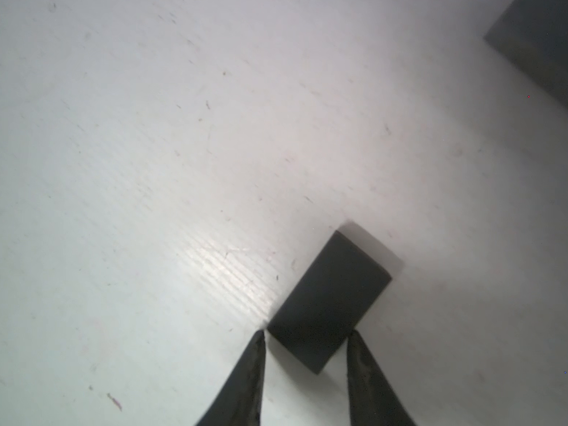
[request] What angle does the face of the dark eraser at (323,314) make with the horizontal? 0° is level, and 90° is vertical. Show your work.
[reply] Normal (right, down, forward): (-0.29, 0.13, -0.95)
Up: (-0.20, 0.12, -0.97)
Result: 5°
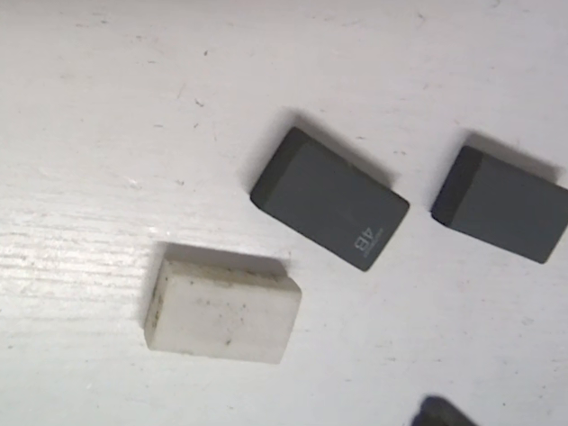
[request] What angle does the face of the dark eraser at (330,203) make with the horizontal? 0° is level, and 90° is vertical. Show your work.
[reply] Normal (right, down, forward): (0.39, 0.40, -0.83)
Up: (0.43, 0.42, -0.80)
Result: 3°
